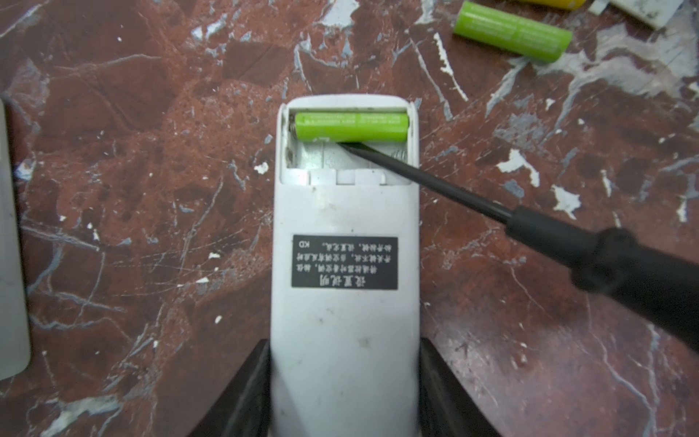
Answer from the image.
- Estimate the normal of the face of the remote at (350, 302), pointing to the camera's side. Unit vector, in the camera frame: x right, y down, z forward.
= (-0.03, -0.07, -1.00)
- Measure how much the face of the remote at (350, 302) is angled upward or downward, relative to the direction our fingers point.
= 31 degrees up.
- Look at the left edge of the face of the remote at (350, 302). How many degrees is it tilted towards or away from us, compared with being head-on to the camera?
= 2 degrees away.
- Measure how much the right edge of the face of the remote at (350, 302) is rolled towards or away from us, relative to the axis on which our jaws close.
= 3 degrees towards.
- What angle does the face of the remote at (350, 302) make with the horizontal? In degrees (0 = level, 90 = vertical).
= 4 degrees.
